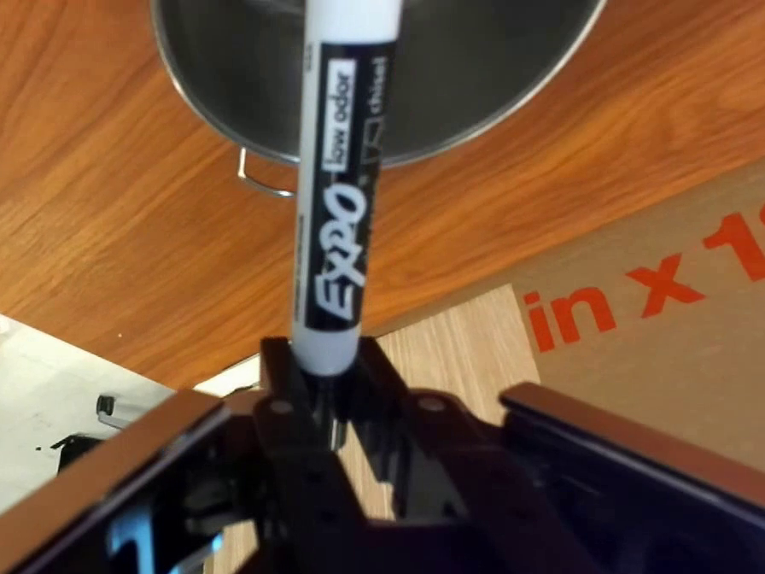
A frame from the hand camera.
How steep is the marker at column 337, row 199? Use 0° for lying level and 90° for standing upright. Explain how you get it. Ends: upper column 357, row 0; lower column 320, row 377
Axis, lower to upper (right, down, forward): [0.12, -0.85, -0.51]
Up: [0.08, 0.80, -0.59]
Result: 21 degrees.
